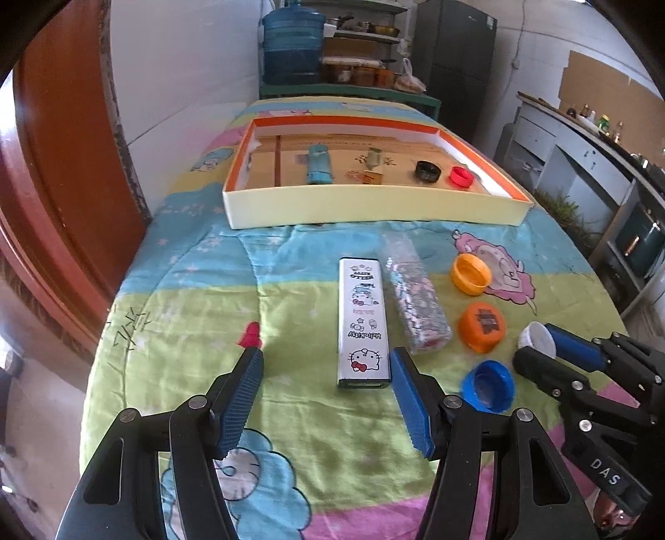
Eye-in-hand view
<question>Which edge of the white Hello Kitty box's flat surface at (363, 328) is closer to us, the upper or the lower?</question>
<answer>the lower edge</answer>
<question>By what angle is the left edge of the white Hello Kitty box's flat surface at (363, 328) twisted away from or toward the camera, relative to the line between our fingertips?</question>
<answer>1° away from the camera</answer>
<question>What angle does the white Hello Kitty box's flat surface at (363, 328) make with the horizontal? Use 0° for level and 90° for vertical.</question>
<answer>3°</answer>
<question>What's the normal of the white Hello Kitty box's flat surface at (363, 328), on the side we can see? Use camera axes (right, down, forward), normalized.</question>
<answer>[0.02, -0.66, -0.75]</answer>
